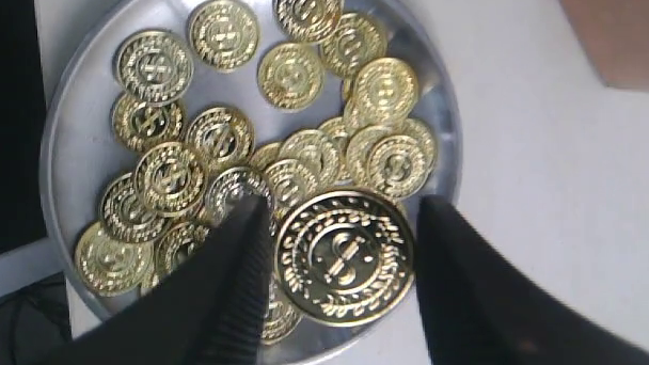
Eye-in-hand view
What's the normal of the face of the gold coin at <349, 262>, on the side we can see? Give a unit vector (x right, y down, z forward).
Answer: (-0.05, 0.15, -0.99)
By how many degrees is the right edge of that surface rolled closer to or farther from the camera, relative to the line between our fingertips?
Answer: 3° closer
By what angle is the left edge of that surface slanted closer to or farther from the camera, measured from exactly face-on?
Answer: 1° farther
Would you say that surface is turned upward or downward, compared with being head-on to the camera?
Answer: down
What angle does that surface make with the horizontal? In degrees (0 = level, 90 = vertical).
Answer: 15°
